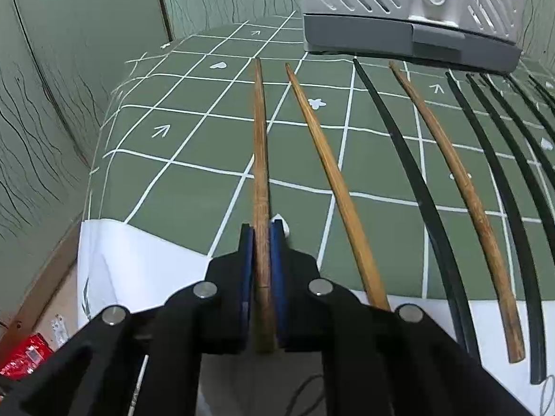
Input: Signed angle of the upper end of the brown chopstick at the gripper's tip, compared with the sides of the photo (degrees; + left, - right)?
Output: 1
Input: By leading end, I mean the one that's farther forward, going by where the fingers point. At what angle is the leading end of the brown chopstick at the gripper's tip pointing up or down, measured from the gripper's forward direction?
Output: up by 27°
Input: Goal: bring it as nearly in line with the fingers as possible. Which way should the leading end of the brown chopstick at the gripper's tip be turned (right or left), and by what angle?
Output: 0°
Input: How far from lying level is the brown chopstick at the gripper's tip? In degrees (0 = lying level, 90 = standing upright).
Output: 2°
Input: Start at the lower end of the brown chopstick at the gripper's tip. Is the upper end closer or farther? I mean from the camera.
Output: farther
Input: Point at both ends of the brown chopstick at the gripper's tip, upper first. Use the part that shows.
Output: (258, 57) and (264, 352)
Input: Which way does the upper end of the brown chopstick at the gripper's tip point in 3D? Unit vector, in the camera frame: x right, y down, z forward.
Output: [-0.05, -0.77, 0.63]
